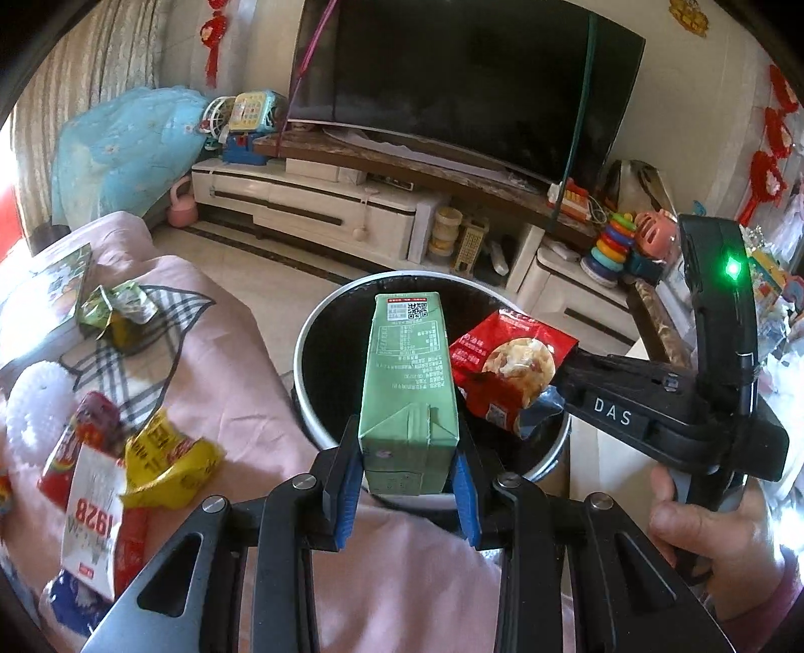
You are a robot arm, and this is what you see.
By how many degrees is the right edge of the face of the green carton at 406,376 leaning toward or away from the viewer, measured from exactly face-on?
2 degrees toward the viewer
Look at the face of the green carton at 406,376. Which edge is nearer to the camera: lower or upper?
the lower edge
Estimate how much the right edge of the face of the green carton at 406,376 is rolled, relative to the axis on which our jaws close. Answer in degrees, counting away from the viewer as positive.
-2
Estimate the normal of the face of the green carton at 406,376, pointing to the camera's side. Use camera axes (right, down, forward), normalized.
[-0.04, -0.78, -0.63]
